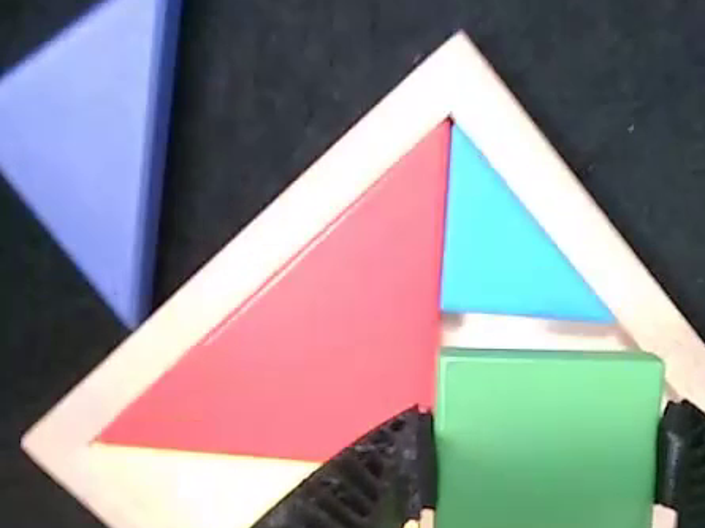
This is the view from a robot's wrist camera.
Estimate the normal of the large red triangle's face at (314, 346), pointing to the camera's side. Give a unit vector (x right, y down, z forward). [-0.17, 0.20, -0.96]
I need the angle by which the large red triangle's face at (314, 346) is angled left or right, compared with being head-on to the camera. Left by 13°.
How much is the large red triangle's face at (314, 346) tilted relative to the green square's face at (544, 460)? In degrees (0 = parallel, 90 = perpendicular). 4°.
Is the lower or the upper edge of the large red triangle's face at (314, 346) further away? The lower edge.
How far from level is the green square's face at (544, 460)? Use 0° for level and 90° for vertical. 4°.
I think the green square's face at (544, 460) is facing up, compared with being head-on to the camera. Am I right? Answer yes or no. No.
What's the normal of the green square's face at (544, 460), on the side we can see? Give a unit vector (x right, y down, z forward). [-0.19, 0.14, -0.97]
